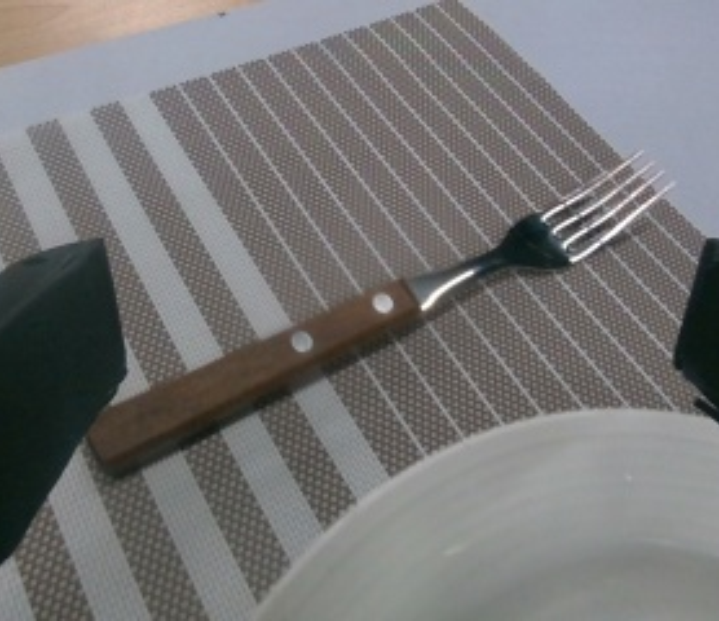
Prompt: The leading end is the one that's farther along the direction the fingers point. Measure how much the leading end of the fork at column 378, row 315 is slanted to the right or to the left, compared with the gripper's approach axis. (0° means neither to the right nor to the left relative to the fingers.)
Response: to the right by 58°

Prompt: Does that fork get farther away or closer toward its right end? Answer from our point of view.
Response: farther away

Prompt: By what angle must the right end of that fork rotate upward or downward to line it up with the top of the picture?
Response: turn it downward by 25°

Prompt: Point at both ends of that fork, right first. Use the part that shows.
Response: column 669, row 181 and column 92, row 447

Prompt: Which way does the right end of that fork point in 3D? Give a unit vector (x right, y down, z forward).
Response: x=0.83, y=-0.37, z=0.42

